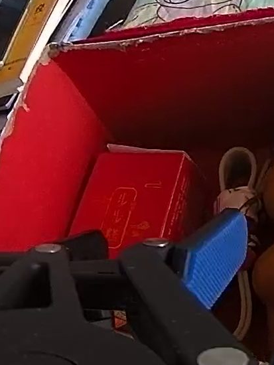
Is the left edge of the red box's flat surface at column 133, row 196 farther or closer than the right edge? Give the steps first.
Normal (right, down, forward): x=-0.49, y=-0.51, z=-0.70
Result: farther
